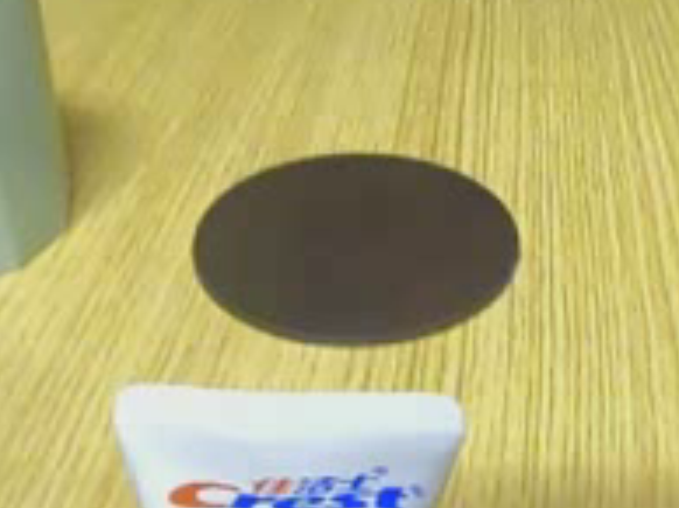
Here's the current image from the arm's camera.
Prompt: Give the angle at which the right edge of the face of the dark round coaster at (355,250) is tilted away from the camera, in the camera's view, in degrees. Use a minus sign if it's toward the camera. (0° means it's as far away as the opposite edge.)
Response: -3

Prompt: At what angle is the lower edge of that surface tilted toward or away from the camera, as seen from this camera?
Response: 50° toward

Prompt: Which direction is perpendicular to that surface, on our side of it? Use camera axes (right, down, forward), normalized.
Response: [-0.04, -0.76, -0.65]

